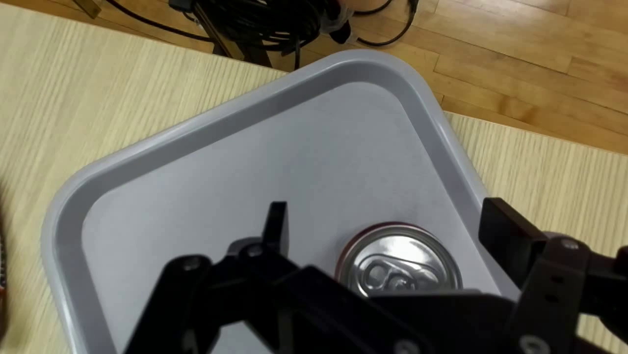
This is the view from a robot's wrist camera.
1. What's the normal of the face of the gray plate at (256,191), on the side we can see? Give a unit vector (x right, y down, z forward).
x=-0.03, y=-0.17, z=-0.99
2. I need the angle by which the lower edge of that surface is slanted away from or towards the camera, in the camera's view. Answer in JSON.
{"direction": "towards", "degrees": 8}
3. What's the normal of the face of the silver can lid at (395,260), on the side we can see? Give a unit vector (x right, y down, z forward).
x=-0.10, y=-0.23, z=-0.97
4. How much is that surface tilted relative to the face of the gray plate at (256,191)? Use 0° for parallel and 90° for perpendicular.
5°
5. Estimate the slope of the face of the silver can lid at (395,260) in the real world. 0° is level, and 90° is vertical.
6°
